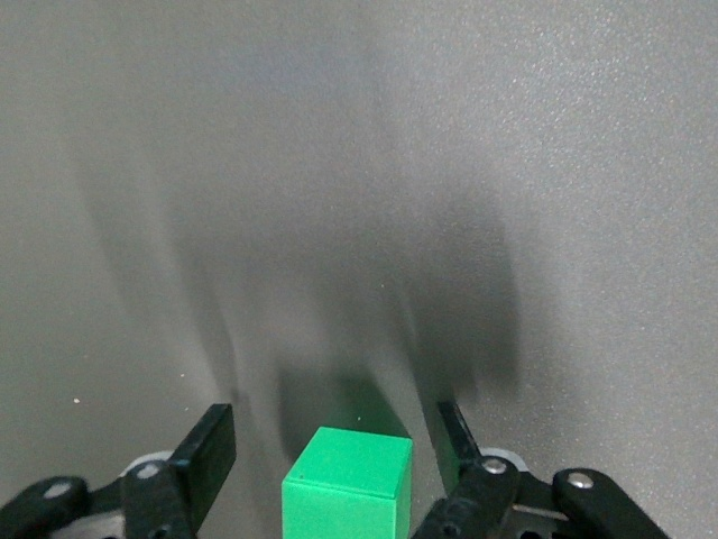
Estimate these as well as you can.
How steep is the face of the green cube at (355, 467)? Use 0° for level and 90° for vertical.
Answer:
90 degrees
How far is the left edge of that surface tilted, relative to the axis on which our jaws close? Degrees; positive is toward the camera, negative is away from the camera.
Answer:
3
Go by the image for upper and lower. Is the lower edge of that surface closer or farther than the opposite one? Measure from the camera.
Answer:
closer
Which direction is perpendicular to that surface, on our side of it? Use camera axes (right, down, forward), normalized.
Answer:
[0.02, -0.99, -0.12]
